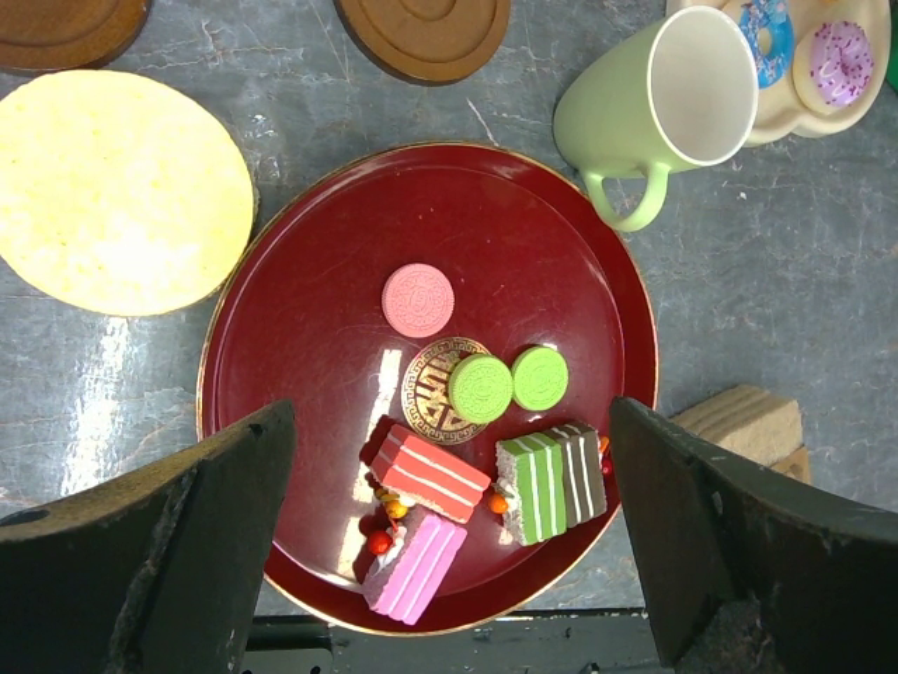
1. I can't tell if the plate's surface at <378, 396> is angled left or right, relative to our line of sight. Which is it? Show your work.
Normal (right, down, forward): [0.40, 0.10, -0.91]
Result: right
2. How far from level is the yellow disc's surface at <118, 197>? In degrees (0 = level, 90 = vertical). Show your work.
Normal (right, down, forward): [0.41, 0.11, -0.91]
Up: [0.40, 0.09, -0.91]
Result: 1°
